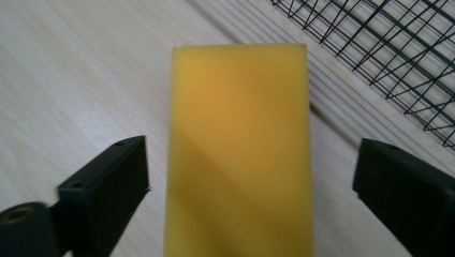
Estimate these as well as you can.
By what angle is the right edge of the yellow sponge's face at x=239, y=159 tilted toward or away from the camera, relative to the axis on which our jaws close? 4 degrees toward the camera.
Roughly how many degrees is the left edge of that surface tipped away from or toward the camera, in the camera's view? 1 degree away from the camera.
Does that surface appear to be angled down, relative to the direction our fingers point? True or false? False.
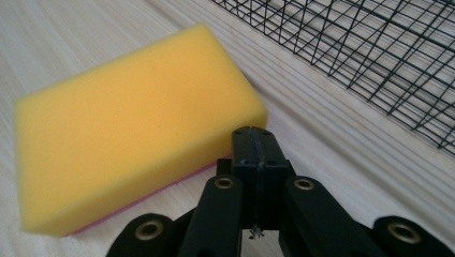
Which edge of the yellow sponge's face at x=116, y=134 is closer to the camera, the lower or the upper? The lower edge.
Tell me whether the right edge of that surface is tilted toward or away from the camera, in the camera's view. Toward the camera.
